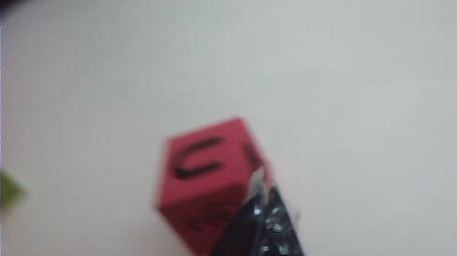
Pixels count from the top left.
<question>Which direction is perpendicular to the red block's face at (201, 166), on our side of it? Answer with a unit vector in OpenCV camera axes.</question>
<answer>x=-0.38, y=-0.67, z=-0.63</answer>
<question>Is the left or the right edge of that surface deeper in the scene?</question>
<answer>The left edge</answer>
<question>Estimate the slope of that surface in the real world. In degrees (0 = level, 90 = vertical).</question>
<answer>1°</answer>
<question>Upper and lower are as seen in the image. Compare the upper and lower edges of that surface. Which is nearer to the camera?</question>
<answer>The lower edge</answer>
